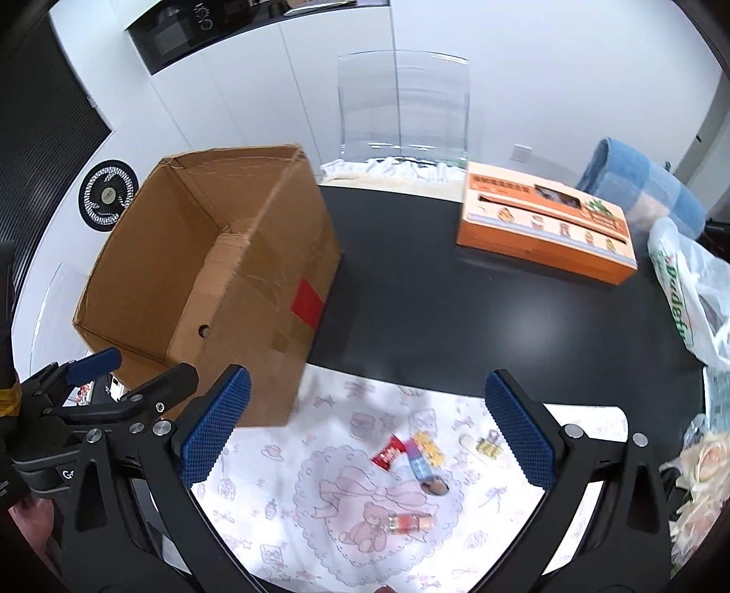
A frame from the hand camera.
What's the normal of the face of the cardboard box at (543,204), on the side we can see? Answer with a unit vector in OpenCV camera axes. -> [-0.13, -0.36, -0.92]
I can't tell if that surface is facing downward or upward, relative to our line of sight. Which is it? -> Upward
